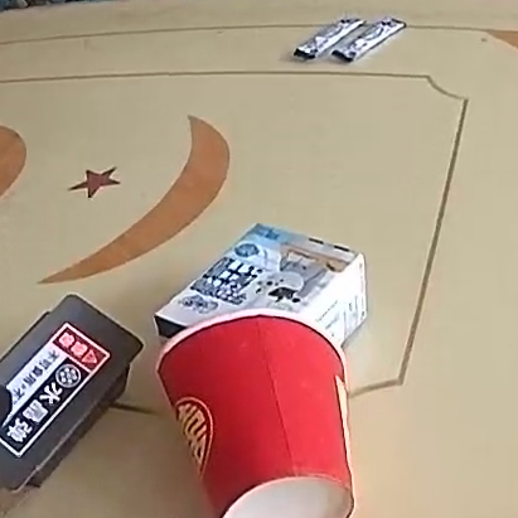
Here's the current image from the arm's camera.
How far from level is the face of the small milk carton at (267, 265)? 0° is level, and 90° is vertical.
3°.

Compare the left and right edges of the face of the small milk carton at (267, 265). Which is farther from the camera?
The left edge.

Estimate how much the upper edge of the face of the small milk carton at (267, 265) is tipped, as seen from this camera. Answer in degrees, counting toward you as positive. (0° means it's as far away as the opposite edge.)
-53

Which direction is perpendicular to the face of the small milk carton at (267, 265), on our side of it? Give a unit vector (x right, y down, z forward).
[-0.14, -0.80, -0.59]

